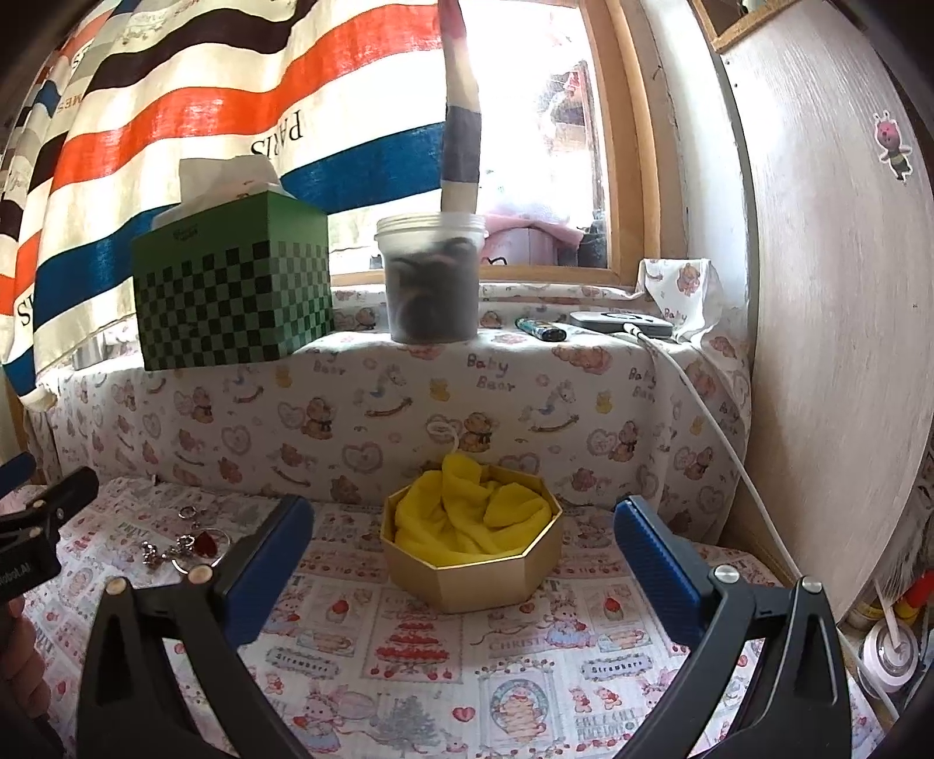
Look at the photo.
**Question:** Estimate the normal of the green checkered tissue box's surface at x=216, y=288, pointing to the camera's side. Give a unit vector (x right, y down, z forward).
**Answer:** (0.03, 0.31, -0.95)

